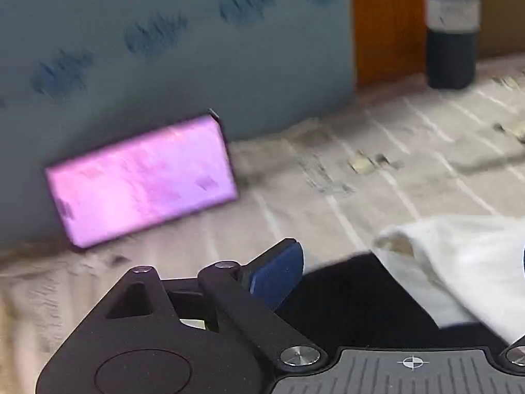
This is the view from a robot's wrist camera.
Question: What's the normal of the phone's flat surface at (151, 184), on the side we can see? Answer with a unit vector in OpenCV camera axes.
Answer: x=0.19, y=0.16, z=-0.97

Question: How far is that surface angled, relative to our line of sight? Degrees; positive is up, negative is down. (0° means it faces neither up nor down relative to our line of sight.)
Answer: -8

